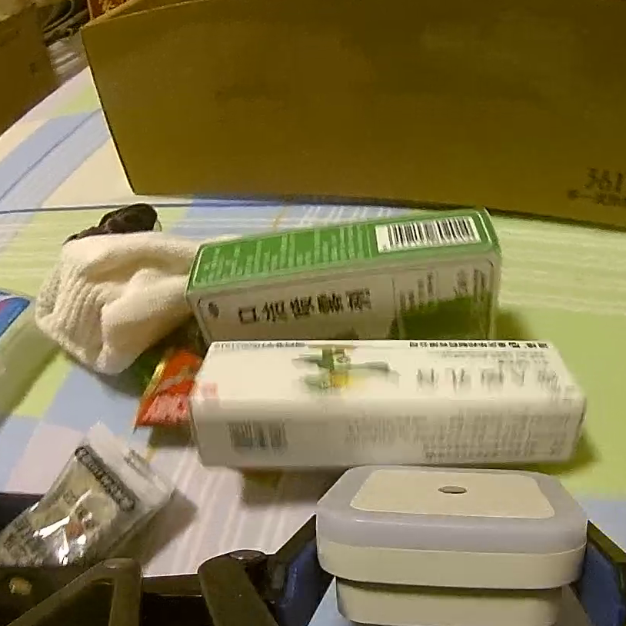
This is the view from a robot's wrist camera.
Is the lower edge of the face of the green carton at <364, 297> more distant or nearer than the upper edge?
More distant.
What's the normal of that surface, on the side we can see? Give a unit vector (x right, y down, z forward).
x=0.00, y=0.63, z=-0.78
